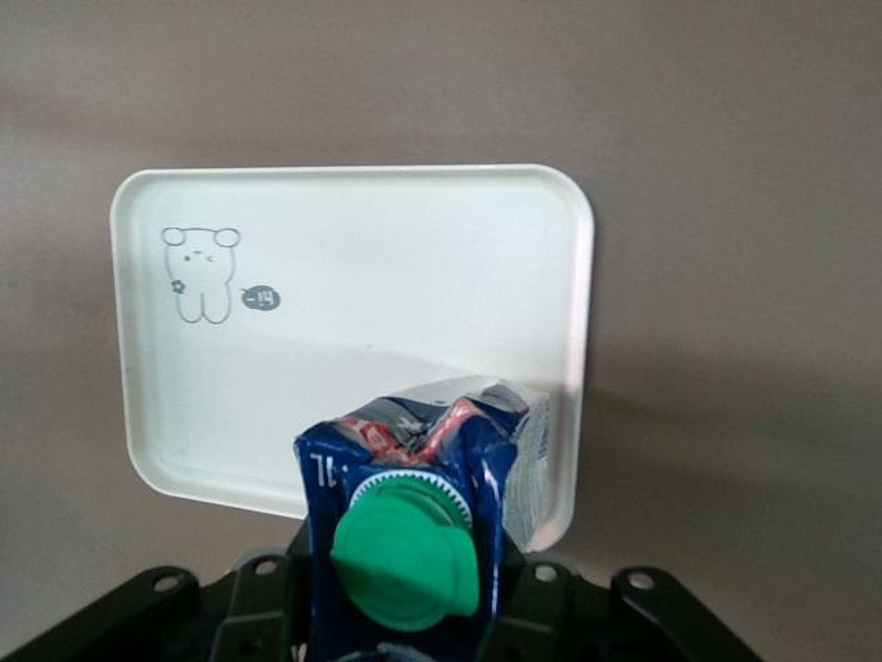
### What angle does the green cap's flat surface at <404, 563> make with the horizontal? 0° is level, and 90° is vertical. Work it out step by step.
Normal (right, down, forward): x=-0.28, y=0.13, z=-0.95
Up: x=-0.26, y=0.14, z=-0.95
Result: 1°

